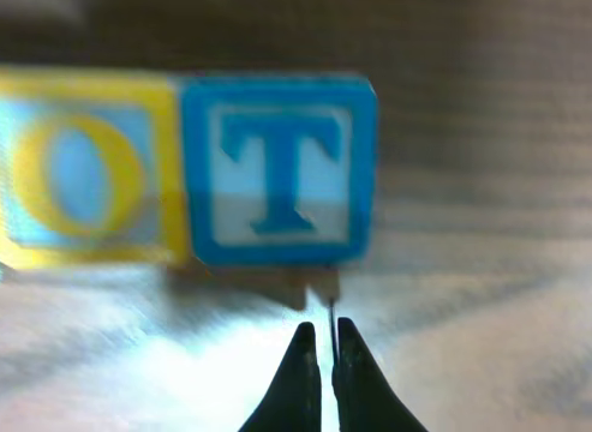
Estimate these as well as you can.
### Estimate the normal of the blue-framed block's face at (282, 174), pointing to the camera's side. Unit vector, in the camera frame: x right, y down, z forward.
x=0.09, y=0.31, z=-0.95

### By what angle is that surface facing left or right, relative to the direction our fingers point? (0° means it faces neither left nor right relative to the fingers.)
Right by 9°

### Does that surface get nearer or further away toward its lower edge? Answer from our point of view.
Further away

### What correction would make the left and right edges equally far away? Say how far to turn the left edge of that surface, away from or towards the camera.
Turn it away from the camera by 3°

